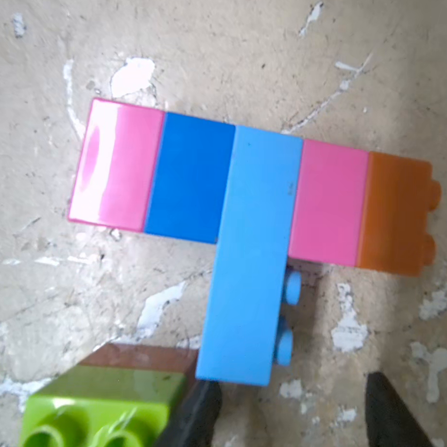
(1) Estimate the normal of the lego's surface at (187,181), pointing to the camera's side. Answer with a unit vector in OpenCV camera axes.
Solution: x=-0.09, y=-0.02, z=-1.00
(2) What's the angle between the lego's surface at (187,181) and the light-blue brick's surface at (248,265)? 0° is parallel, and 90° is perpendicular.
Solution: 1 degree
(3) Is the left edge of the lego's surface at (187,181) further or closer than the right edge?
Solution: Further
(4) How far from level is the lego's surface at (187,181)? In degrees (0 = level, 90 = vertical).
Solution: 1 degree
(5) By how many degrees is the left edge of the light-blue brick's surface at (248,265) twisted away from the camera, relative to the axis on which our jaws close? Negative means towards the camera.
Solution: -6
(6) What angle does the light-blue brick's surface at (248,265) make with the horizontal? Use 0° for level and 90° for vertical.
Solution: 0 degrees
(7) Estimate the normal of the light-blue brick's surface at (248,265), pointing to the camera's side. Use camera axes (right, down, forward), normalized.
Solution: x=-0.09, y=-0.04, z=-1.00
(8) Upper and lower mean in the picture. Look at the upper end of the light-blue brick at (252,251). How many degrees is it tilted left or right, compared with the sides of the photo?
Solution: Right by 10 degrees
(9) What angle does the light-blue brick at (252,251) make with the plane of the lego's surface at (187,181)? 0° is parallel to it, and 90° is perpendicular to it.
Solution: 1 degree
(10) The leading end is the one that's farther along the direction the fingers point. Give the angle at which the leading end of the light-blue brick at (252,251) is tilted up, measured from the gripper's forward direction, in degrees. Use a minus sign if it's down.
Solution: 57
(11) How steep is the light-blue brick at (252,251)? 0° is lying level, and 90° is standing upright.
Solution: 0 degrees
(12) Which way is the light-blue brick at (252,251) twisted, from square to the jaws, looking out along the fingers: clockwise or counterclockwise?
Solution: Clockwise
